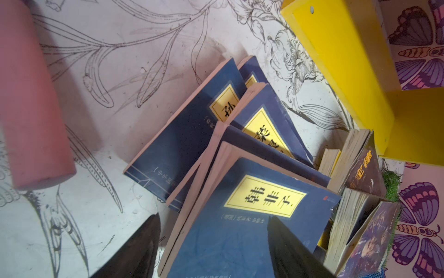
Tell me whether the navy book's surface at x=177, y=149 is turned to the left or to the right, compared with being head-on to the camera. right
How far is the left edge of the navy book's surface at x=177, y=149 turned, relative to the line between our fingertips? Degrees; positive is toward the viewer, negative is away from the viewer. 31
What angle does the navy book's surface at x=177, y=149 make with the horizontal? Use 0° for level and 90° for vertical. 4°
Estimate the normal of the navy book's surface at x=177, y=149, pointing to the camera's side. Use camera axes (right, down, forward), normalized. [0.58, 0.13, -0.81]
